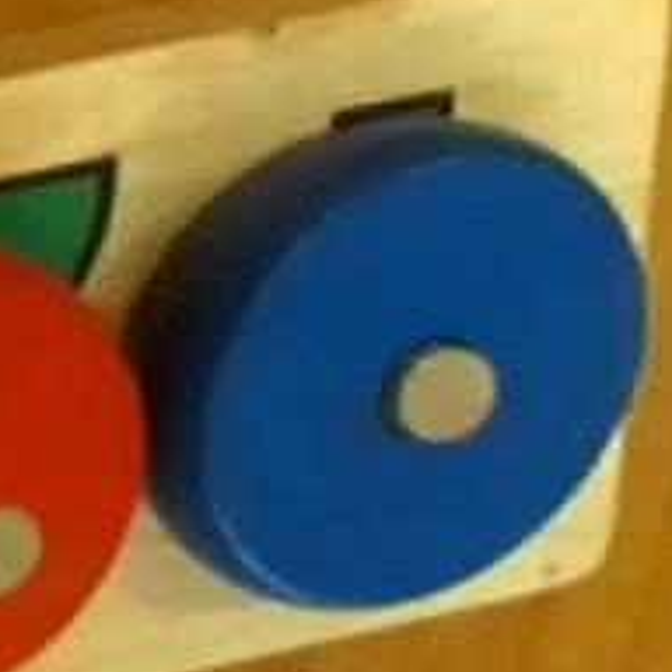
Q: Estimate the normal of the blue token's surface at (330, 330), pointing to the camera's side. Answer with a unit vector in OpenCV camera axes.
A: [0.56, 0.30, -0.77]
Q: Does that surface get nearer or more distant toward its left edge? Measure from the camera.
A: Nearer.
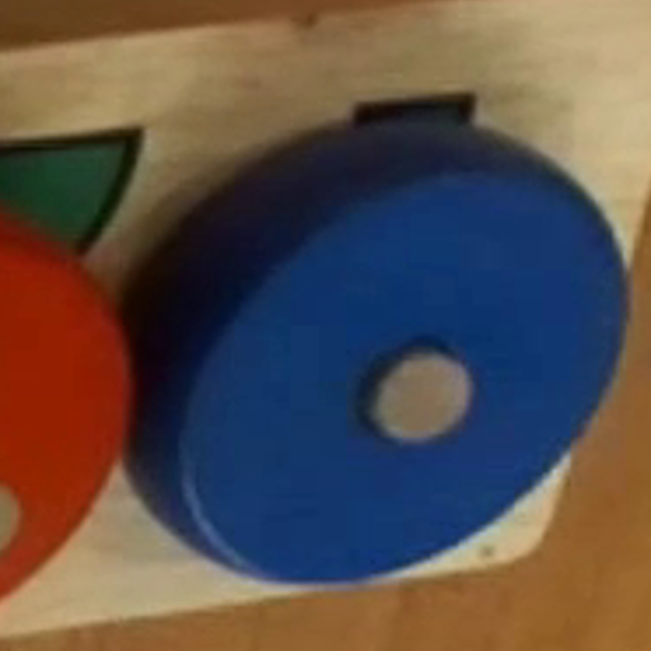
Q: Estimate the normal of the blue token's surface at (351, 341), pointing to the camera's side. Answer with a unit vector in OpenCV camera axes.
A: [0.51, 0.46, -0.72]
